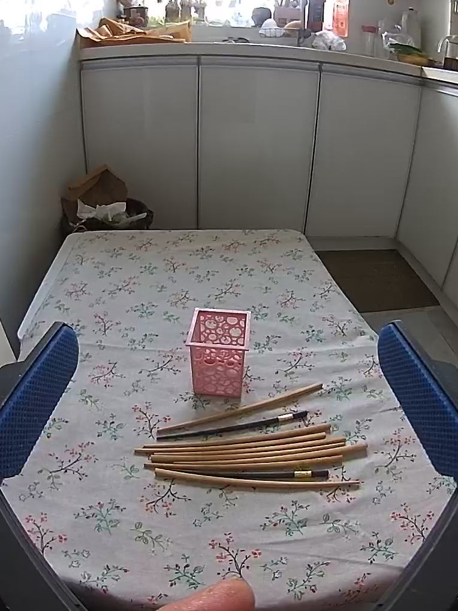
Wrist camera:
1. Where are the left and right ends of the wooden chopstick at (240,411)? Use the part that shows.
(156,431) and (322,384)
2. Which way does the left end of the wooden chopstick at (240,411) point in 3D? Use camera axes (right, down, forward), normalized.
(-0.94, 0.20, -0.28)
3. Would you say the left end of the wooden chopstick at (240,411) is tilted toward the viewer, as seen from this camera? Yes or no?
Yes
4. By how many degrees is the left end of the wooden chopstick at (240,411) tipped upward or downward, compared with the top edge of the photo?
16 degrees downward
